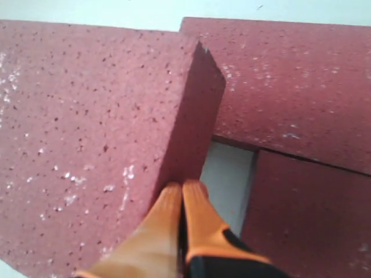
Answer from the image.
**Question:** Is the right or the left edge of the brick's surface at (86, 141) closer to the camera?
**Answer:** The right edge.

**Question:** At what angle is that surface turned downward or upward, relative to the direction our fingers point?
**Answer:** Upward by 30 degrees.

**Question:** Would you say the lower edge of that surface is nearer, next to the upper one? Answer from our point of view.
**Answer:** Yes.

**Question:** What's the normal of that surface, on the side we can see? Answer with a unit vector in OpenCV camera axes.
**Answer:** (-0.34, -0.13, -0.93)

